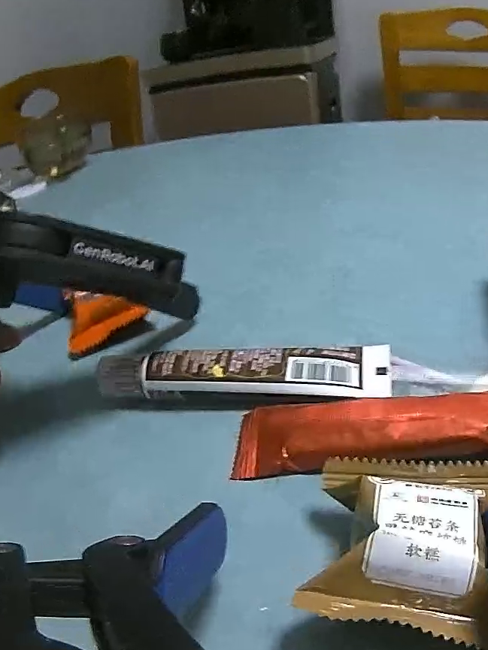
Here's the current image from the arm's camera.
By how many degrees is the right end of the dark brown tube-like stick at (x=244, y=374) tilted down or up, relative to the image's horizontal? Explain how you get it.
Ends: right (x=391, y=371); left (x=98, y=377)
Result: up by 1 degree
